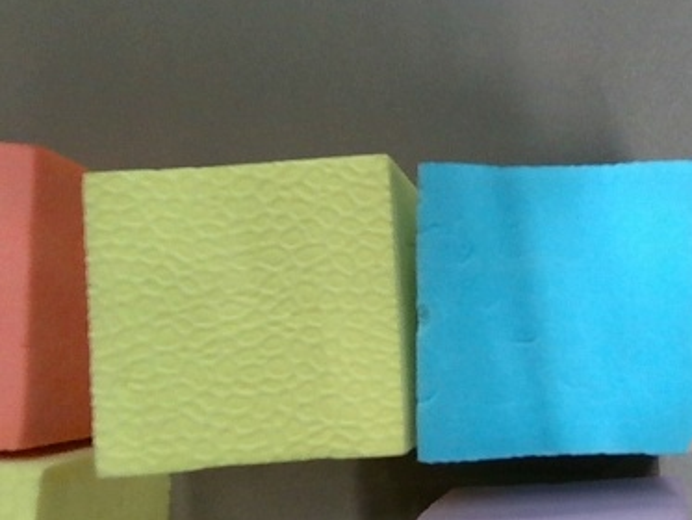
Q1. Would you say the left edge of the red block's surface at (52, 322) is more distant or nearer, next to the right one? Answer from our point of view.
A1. nearer

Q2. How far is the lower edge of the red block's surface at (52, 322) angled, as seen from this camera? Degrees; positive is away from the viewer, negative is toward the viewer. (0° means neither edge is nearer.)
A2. -3

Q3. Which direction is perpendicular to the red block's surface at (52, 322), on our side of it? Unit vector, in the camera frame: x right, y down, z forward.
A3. x=0.92, y=-0.06, z=-0.38

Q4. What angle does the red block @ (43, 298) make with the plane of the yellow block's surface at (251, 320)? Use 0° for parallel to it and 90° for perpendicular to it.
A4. 0°

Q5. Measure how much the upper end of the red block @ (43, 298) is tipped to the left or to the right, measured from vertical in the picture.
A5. left by 1°

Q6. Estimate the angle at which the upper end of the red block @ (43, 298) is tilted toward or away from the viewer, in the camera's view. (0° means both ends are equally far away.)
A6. away by 6°

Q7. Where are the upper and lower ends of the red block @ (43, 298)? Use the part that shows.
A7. (41, 146) and (45, 447)

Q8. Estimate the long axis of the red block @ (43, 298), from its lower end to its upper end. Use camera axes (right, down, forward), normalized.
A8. x=-0.02, y=-0.99, z=0.14

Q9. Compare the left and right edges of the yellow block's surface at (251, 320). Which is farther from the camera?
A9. left

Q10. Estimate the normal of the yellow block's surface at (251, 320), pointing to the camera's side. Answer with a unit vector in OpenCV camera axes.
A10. x=-0.28, y=-0.13, z=-0.95

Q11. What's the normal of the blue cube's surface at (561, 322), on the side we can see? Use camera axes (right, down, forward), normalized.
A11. x=-0.30, y=-0.14, z=-0.95

